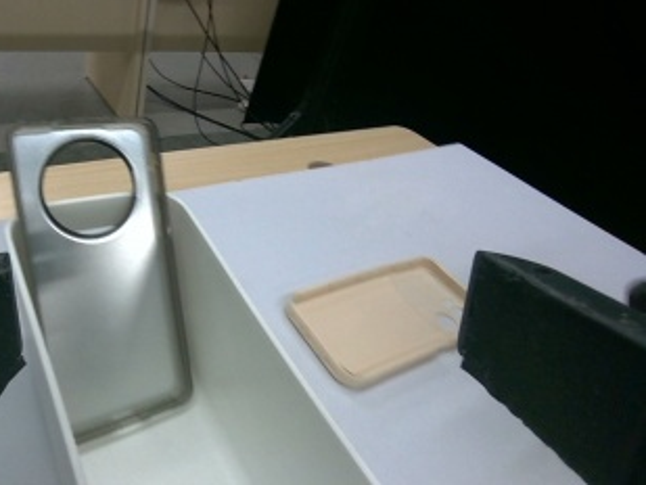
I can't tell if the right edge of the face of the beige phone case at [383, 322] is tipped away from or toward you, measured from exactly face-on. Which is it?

Away from me

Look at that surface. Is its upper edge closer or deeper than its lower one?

Deeper

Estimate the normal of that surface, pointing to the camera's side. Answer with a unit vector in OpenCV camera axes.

x=0.34, y=-0.74, z=-0.58

